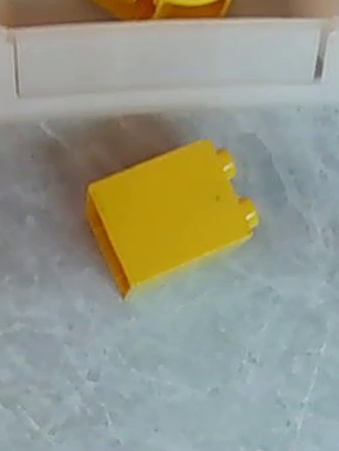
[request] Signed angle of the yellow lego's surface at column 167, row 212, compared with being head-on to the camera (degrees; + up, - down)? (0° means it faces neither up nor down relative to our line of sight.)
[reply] 12
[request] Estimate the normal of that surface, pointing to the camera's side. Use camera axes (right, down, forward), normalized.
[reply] [0.12, -0.19, -0.97]
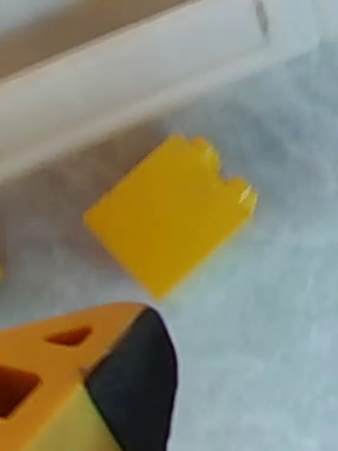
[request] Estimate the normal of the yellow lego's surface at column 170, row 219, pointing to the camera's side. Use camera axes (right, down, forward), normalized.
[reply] [-0.09, -0.07, -0.99]
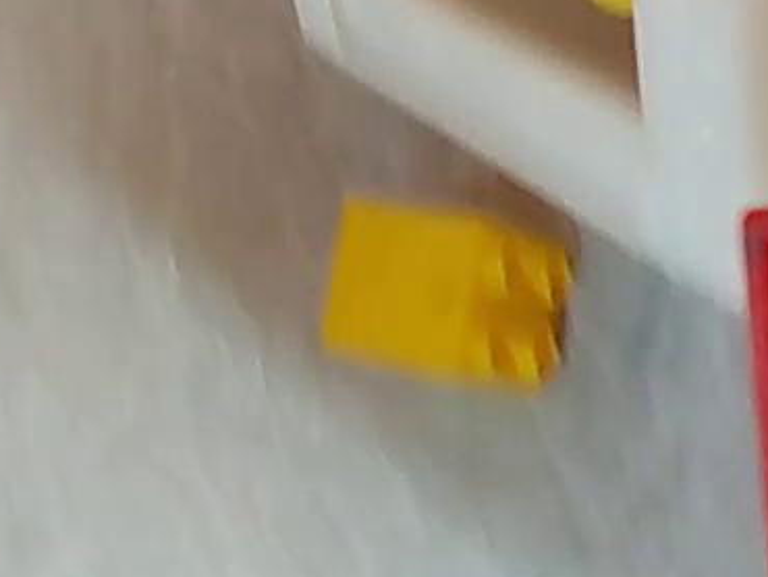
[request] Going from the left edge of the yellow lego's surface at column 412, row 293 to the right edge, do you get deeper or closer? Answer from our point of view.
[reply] Closer
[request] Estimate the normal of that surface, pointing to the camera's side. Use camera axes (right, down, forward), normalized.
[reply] [-0.65, -0.11, -0.75]
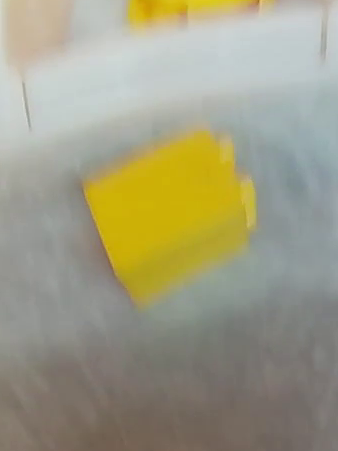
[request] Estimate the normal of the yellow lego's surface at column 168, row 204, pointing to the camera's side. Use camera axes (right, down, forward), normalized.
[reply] [-0.17, -0.40, -0.90]
